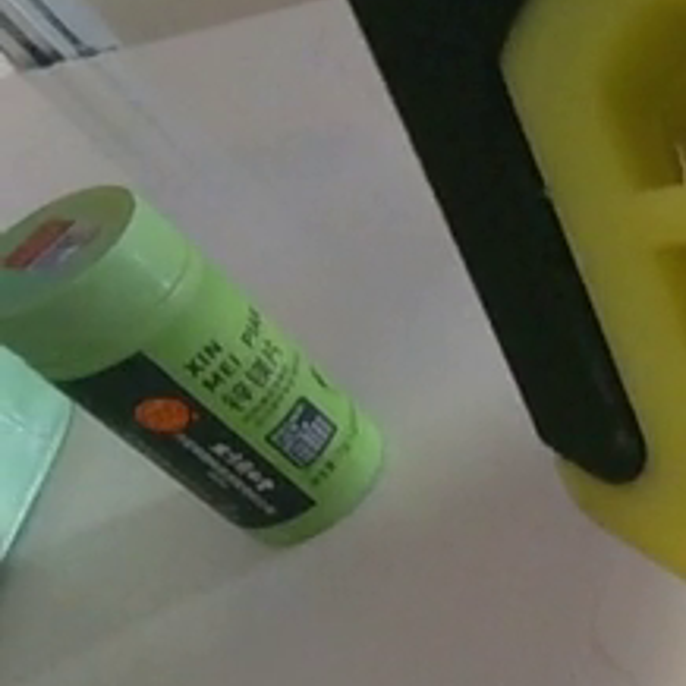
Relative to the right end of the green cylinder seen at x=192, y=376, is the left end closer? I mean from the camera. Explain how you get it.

Ends: left x=15, y=225; right x=348, y=511
Axis, right to left (right, down, forward): [-0.57, -0.65, -0.50]
Result: Yes.

